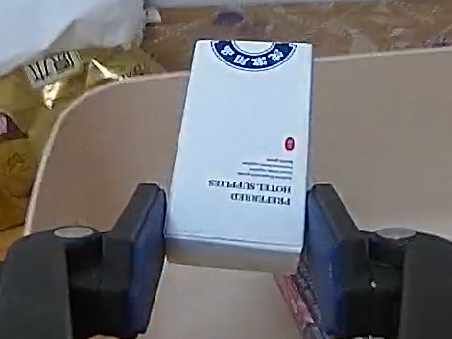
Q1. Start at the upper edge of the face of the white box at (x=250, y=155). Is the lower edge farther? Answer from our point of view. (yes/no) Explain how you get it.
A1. Normal (right, down, forward): [0.01, -0.56, -0.83]
Result: No.

